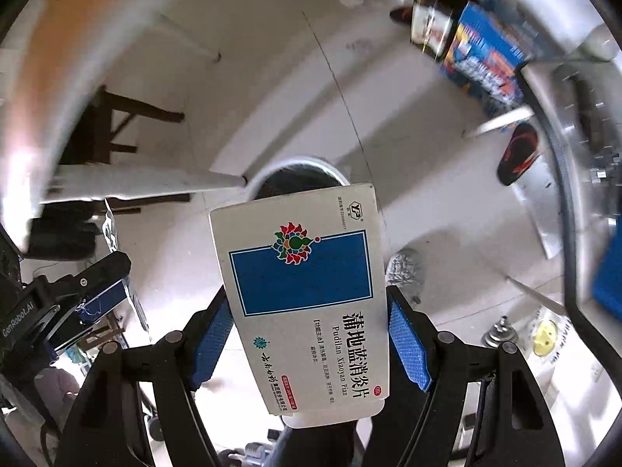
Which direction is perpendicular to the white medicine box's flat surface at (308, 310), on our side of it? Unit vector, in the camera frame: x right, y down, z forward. x=0.04, y=0.10, z=-0.99
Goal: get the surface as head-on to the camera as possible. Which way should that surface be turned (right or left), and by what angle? turn it 2° left
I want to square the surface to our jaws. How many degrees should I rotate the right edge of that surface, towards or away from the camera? turn it 2° towards the camera
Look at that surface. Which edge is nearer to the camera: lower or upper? upper
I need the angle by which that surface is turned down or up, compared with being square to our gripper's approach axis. 11° up
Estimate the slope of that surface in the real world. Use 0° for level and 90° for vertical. 18°
